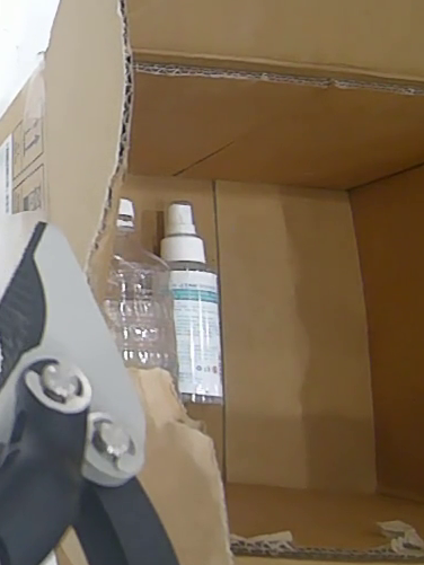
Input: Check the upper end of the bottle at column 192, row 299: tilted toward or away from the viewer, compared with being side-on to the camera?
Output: away from the viewer
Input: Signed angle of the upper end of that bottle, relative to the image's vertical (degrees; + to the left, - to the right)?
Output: 8
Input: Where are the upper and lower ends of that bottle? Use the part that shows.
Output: column 176, row 202 and column 206, row 402
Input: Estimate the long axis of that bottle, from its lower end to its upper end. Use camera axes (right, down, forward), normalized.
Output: [-0.11, -0.95, 0.29]
